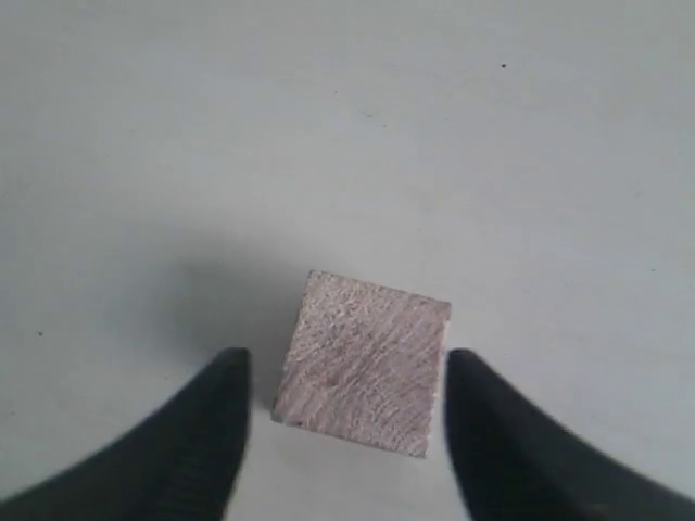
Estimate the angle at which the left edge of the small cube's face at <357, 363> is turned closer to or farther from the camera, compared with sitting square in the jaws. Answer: 1° farther.
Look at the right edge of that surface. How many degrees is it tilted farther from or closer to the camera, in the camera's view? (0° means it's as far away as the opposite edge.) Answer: 2° farther.
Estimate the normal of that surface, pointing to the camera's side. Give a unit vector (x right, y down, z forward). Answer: (0.01, -0.28, -0.96)
